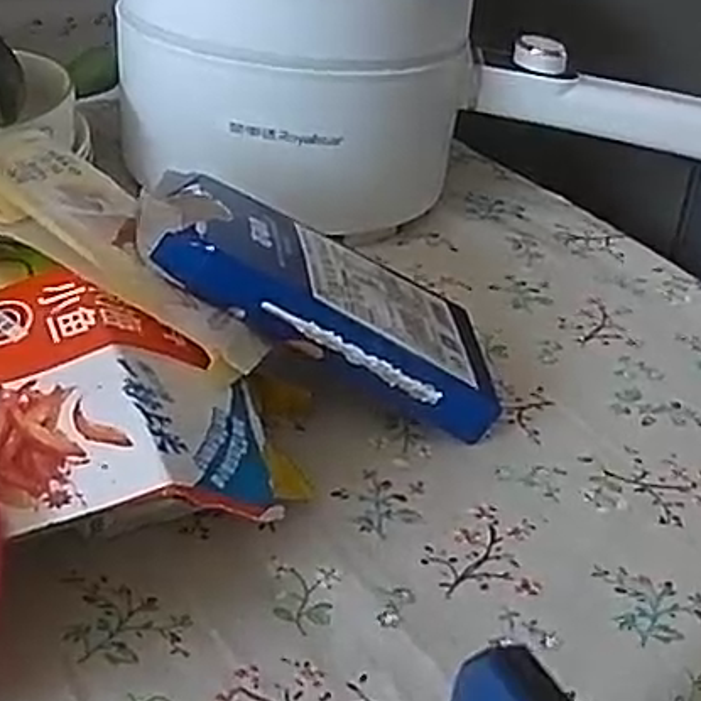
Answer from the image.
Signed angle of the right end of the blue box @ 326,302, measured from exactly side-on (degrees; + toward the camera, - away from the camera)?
-20
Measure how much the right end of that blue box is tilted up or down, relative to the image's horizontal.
Down by 30°
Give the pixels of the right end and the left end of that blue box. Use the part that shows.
504,406 and 144,202
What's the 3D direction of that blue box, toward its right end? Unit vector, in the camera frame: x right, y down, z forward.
(0.81, 0.45, 0.38)
